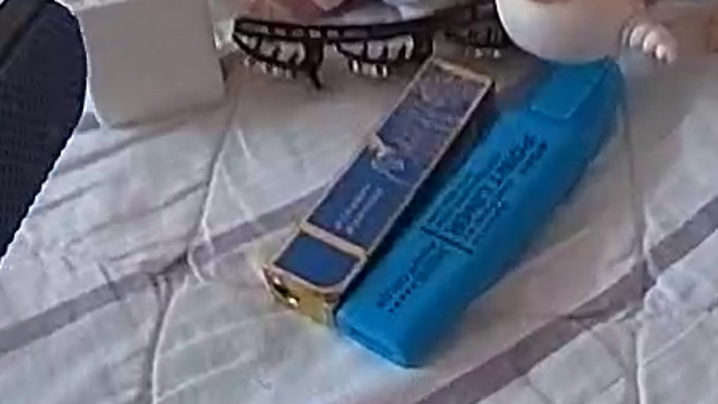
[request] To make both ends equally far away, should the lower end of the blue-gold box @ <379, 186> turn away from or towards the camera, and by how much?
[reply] Turn it 28° away from the camera.
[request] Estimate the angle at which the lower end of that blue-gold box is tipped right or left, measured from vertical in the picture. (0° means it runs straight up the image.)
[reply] 36° left.
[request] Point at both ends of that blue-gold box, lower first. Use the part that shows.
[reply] <289, 307> and <467, 62>
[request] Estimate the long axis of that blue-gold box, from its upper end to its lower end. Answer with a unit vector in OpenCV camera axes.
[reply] (-0.52, 0.73, -0.44)
